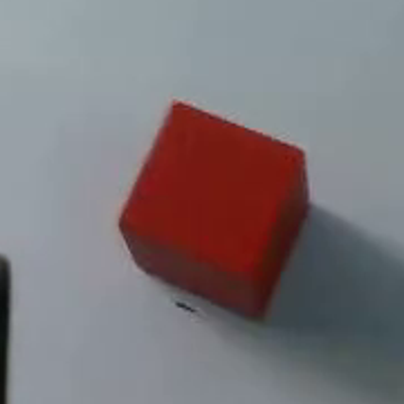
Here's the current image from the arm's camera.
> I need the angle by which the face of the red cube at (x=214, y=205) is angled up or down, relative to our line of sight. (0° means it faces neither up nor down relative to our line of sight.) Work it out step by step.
Normal (right, down, forward): (-0.12, -0.35, -0.93)
Result: 20° up
